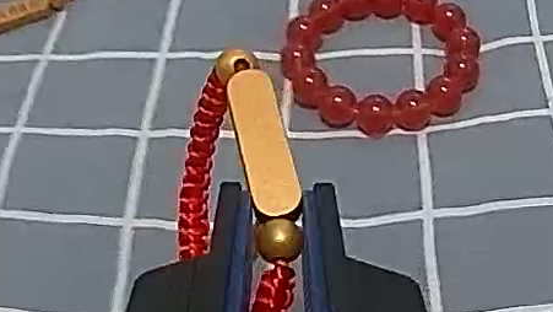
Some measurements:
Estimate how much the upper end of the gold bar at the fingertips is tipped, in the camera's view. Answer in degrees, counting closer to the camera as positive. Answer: -41
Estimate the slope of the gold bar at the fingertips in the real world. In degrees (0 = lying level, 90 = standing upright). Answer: 7 degrees
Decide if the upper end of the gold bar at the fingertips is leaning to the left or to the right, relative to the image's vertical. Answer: to the left
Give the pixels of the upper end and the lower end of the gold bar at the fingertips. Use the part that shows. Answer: (x=243, y=69) and (x=282, y=220)
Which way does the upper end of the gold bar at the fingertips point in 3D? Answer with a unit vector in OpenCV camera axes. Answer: x=-0.20, y=-0.75, z=0.63
